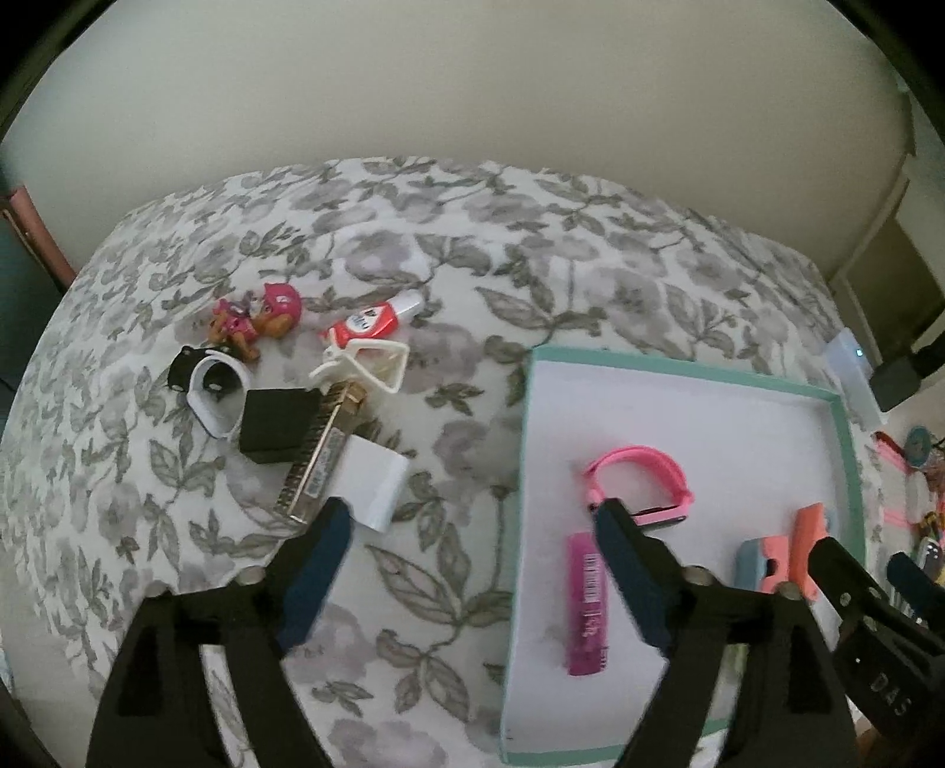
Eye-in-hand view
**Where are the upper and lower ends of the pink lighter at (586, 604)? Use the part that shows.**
(584, 532) and (585, 675)

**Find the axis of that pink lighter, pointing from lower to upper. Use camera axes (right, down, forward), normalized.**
(0.00, -0.89, 0.46)

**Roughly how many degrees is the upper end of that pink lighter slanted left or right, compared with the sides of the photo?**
0 degrees.

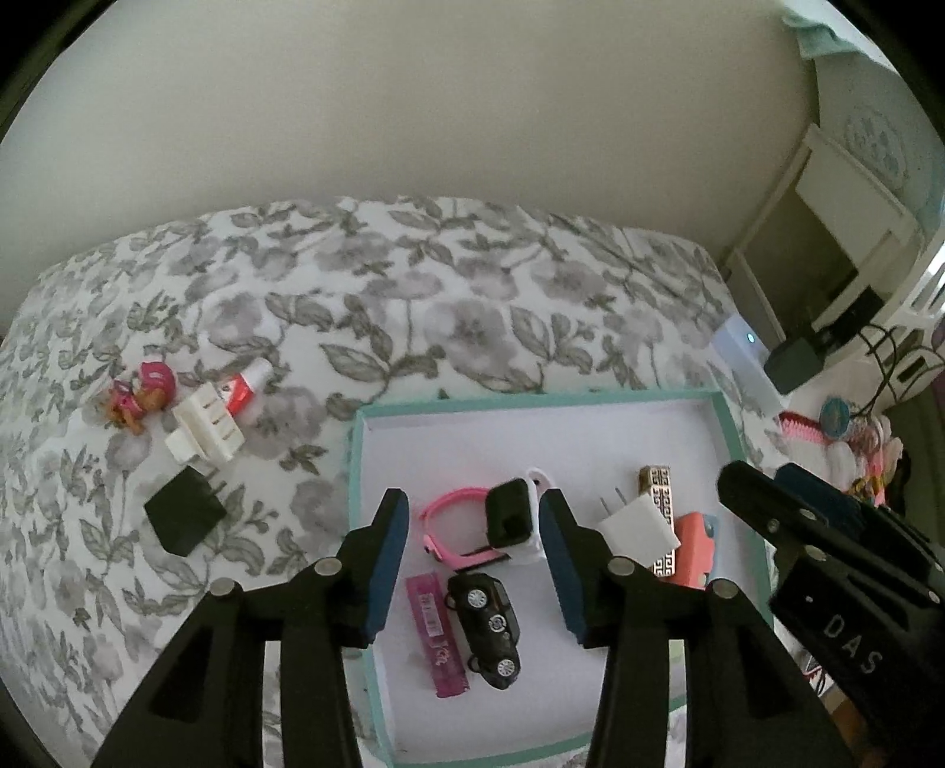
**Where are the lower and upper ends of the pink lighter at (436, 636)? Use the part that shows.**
(457, 695) and (418, 575)

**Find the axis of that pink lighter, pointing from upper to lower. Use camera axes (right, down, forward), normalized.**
(0.28, 0.86, -0.43)

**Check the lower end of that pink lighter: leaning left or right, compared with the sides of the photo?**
Right.

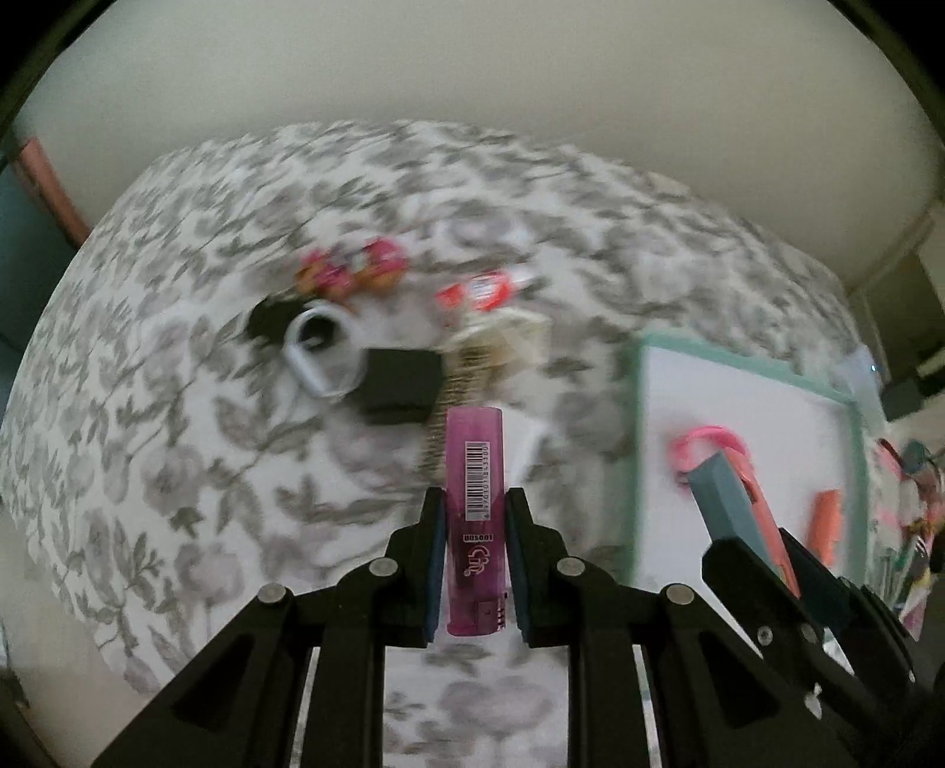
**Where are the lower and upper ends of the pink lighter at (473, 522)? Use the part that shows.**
(475, 636) and (472, 407)

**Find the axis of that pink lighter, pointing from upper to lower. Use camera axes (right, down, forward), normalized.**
(0.01, 0.98, -0.20)

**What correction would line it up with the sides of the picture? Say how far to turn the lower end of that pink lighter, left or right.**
Turn it left by 1 degree.

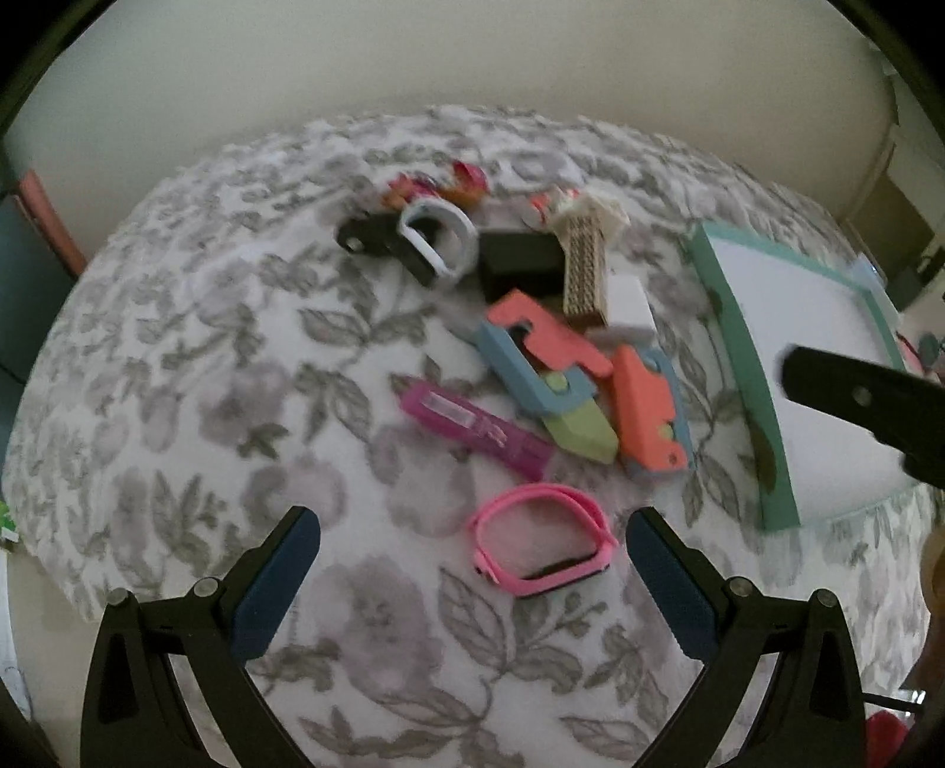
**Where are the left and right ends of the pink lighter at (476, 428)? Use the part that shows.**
(403, 391) and (549, 465)

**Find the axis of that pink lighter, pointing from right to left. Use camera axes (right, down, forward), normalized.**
(-0.87, -0.42, 0.25)

